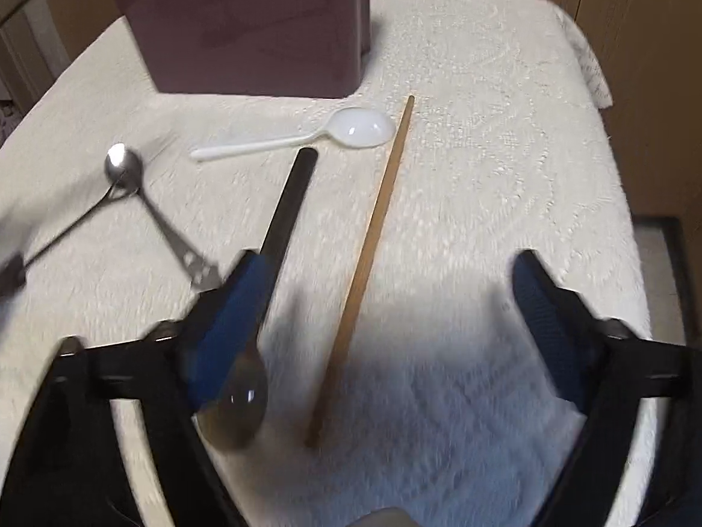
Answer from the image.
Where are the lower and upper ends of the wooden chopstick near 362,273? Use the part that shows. 310,447 and 413,95
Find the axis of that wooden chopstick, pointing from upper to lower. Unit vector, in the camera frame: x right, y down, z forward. (-0.27, 0.88, -0.40)
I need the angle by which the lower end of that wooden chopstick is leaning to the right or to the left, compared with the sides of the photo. left by 16°
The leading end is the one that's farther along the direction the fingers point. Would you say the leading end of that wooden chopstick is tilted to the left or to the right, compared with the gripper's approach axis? right
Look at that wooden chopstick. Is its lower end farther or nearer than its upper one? nearer
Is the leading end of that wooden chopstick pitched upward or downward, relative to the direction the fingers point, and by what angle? up by 33°
